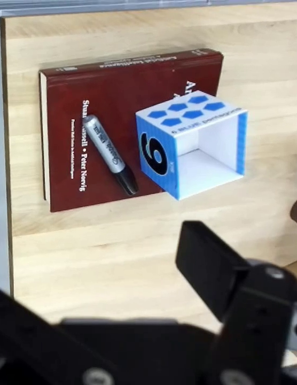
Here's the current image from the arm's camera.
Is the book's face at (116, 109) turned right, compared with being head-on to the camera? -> Yes
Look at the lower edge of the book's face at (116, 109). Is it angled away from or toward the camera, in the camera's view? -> Away
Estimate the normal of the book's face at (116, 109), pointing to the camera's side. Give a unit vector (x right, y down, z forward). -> [0.48, 0.47, -0.74]
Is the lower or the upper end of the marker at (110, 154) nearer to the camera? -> Upper
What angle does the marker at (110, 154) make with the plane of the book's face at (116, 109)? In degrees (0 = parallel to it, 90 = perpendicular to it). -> 2 degrees
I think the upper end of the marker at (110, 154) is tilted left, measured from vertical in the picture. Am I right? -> Yes
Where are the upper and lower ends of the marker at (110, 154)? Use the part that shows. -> (86, 116) and (135, 193)
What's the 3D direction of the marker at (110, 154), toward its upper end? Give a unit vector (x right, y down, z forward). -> [-0.36, -0.63, -0.68]
